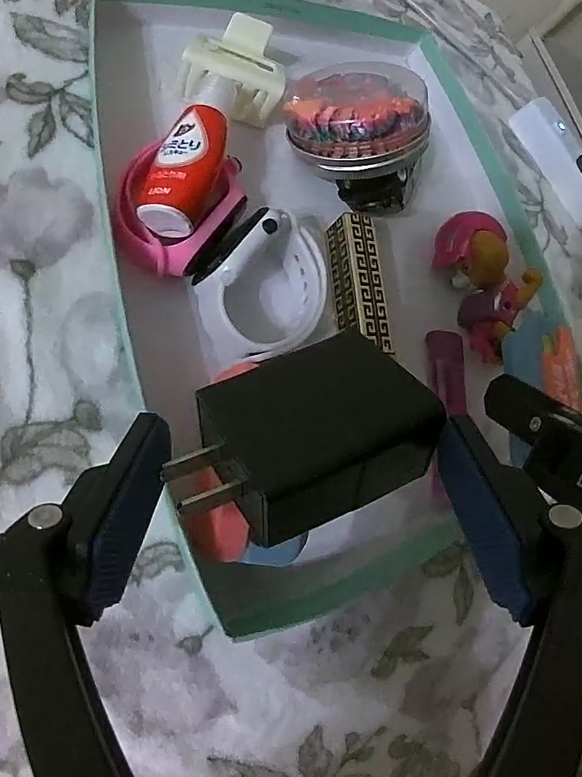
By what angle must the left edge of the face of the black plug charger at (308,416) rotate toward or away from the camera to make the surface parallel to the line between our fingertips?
Turn it 1 degree toward the camera
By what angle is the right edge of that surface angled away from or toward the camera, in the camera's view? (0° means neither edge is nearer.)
0 degrees
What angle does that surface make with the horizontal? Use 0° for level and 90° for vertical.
34 degrees
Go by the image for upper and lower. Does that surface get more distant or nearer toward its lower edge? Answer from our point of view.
Nearer
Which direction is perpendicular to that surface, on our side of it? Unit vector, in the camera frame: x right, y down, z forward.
[-0.03, -0.57, -0.82]
